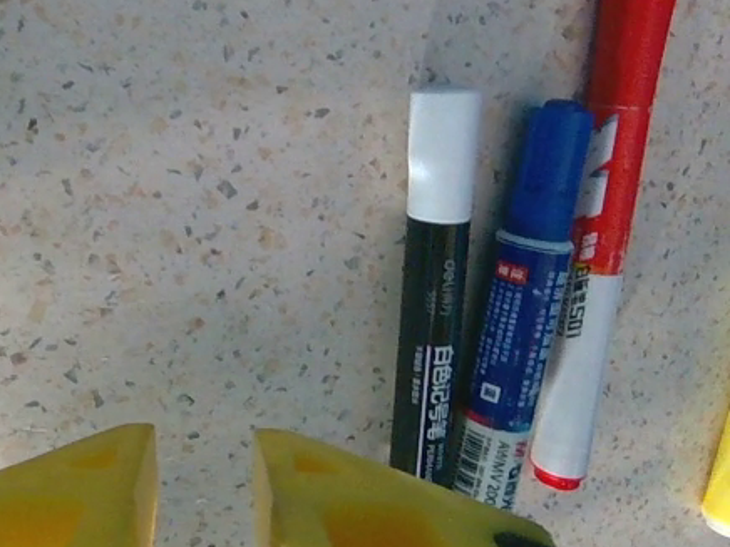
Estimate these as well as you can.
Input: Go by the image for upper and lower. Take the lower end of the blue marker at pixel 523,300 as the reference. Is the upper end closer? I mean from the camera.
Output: yes
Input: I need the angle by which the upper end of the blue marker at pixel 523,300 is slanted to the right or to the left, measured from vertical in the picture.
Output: to the right by 11 degrees
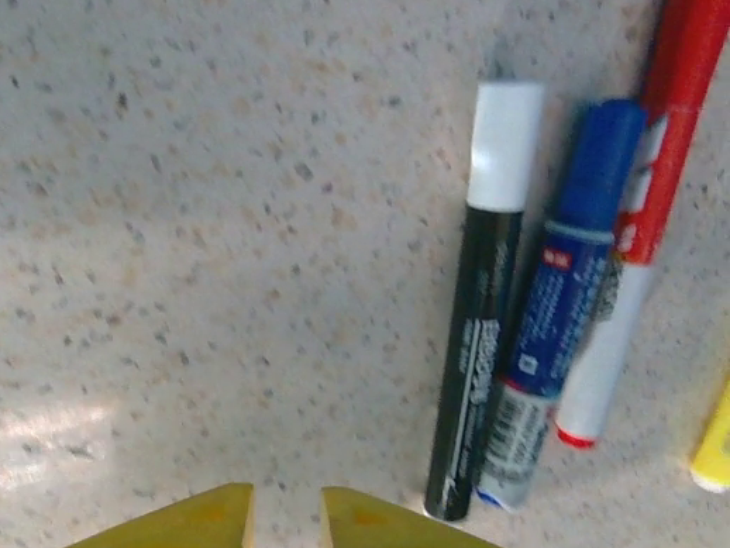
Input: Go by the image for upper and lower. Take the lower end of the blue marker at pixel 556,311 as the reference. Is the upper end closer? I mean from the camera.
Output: yes
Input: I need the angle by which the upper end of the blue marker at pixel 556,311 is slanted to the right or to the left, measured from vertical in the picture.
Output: to the right by 17 degrees
